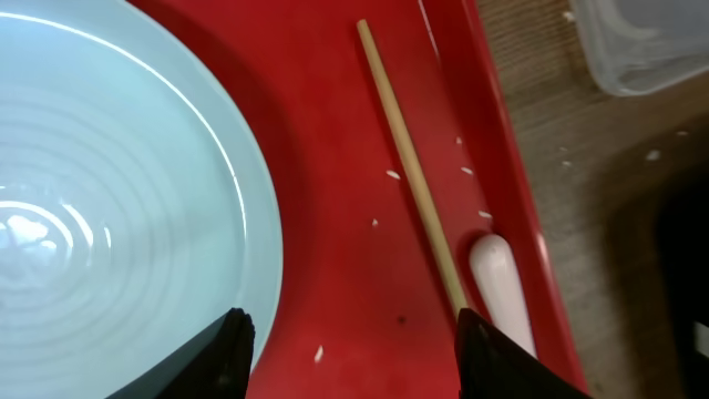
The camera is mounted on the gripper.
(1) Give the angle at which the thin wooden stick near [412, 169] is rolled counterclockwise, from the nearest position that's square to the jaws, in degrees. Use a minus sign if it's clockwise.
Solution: 22
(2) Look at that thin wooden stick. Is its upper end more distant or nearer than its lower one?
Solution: nearer
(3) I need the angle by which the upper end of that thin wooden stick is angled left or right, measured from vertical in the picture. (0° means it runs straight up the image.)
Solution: left by 19 degrees
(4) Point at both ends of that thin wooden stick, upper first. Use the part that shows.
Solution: [360, 20] and [463, 315]
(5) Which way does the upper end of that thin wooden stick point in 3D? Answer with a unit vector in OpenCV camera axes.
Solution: (-0.36, -0.91, -0.20)
